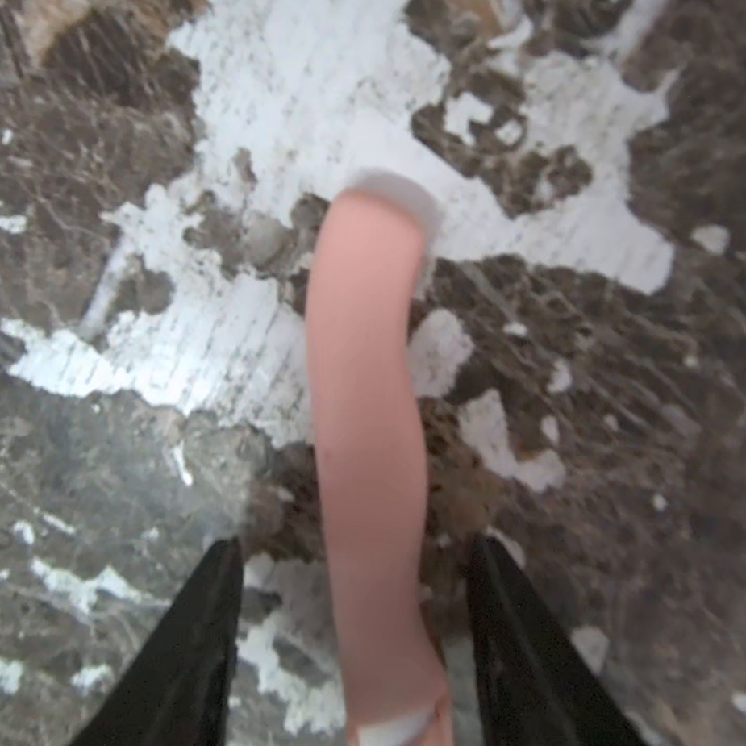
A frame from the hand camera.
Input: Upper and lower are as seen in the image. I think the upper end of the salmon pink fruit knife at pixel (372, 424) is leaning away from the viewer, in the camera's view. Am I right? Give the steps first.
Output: Ends: upper (366, 173); lower (379, 745)
Axis, lower to upper (right, down, forward): [-0.02, -0.96, -0.26]
Result: No.
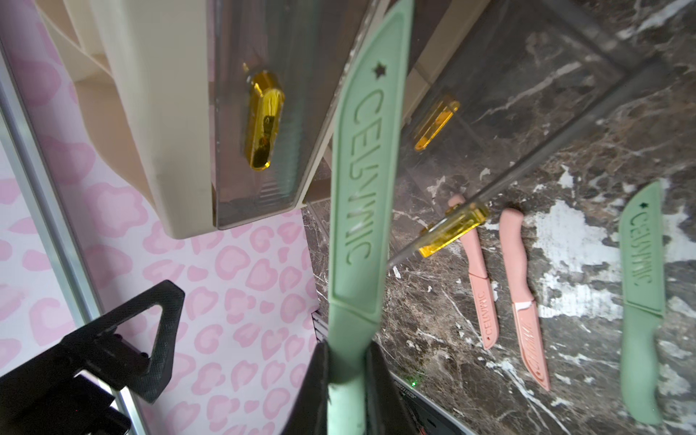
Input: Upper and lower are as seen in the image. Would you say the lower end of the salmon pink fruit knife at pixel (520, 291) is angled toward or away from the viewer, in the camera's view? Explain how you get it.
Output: Ends: lower (540, 389); upper (504, 209)
Axis, upper to lower (right, down, forward): [0.27, 0.96, 0.10]
Result: Away from the viewer.
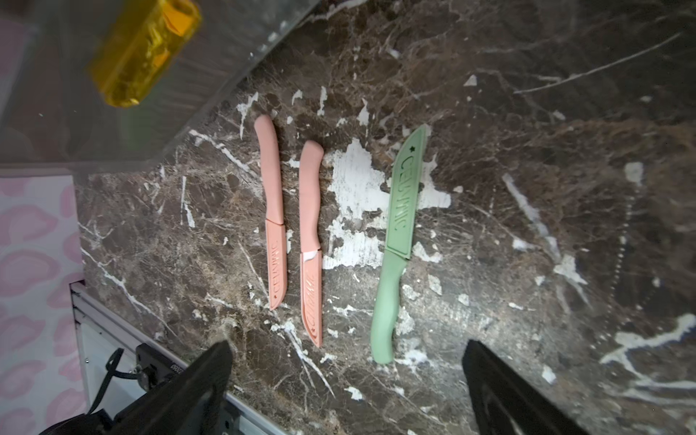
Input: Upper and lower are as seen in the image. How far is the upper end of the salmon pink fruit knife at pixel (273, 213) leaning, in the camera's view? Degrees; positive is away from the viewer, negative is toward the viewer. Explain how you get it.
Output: Ends: upper (267, 115); lower (280, 308)
Axis, lower to upper (right, down, forward): [-0.01, -0.98, -0.20]
Result: -11
